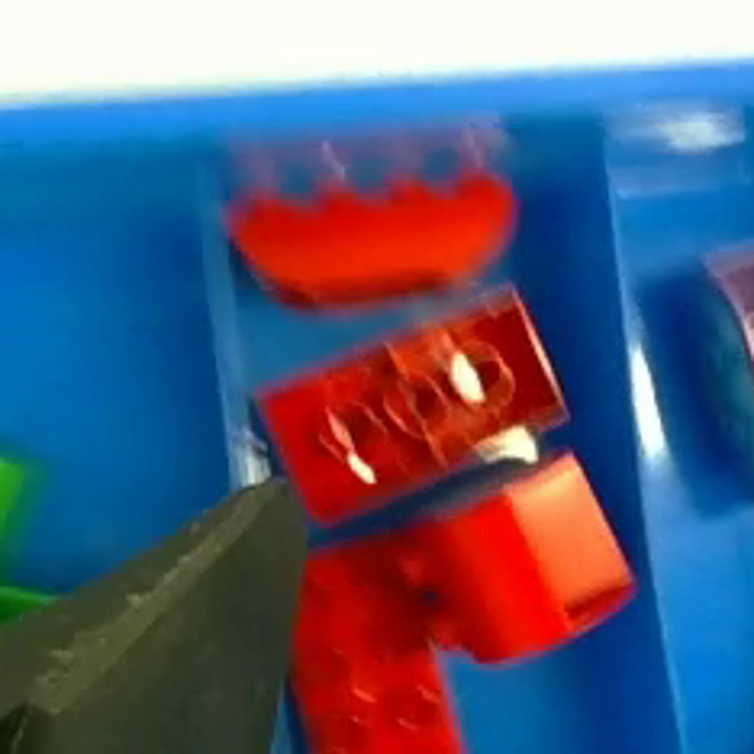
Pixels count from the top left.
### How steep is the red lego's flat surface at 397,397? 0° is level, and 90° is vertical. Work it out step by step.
Normal (right, down, forward): x=0.07, y=-0.11, z=-0.99
Up: x=0.08, y=-0.07, z=-0.99
Result: 2 degrees

